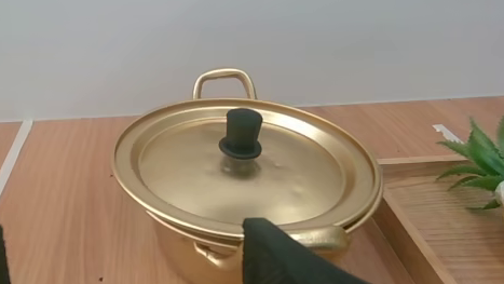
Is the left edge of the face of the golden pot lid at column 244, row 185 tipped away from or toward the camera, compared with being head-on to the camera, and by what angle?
7° toward the camera

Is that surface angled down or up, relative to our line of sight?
up

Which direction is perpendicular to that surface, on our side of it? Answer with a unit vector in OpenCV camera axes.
(0.07, -0.86, -0.50)

